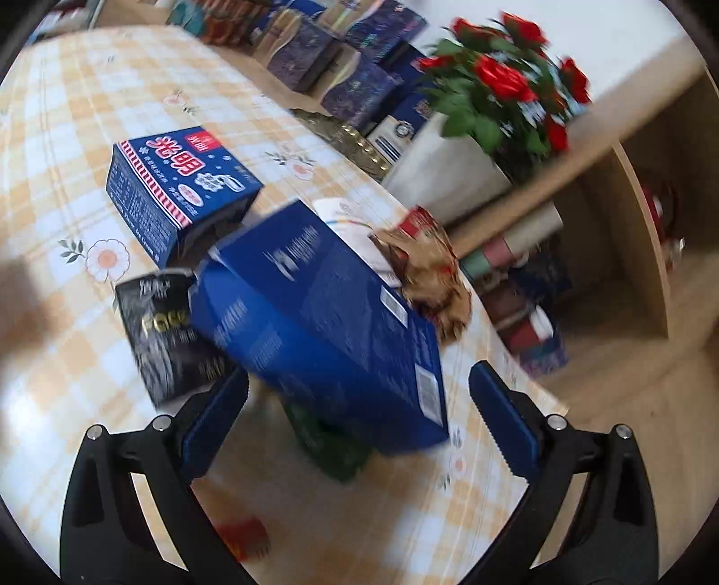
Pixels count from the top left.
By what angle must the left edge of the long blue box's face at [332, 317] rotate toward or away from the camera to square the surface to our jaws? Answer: Turn it away from the camera by 45°.
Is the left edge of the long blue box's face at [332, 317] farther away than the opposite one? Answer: Nope.
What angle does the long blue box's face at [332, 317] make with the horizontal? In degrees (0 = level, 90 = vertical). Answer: 14°.
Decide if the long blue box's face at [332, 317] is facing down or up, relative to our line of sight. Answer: Up.
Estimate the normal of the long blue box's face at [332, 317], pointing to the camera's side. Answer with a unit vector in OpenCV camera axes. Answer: (0.71, -0.58, -0.40)
